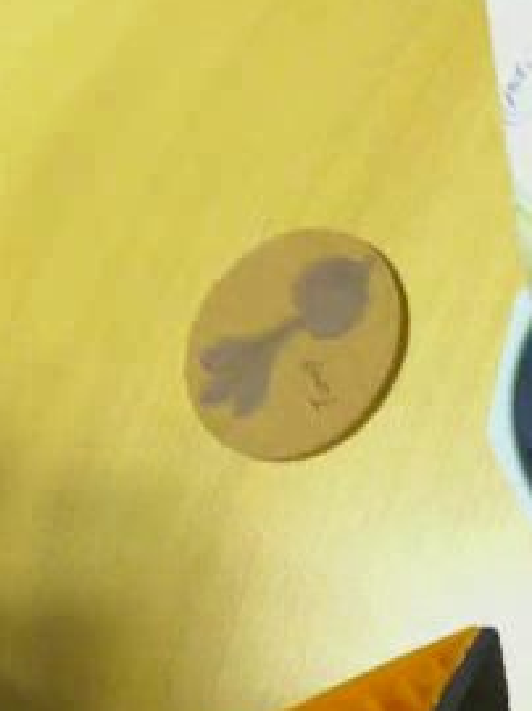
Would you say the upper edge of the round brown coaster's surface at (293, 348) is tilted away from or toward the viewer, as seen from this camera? away
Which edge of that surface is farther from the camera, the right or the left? left
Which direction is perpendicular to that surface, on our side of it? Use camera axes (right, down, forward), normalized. [-0.57, -0.33, -0.76]
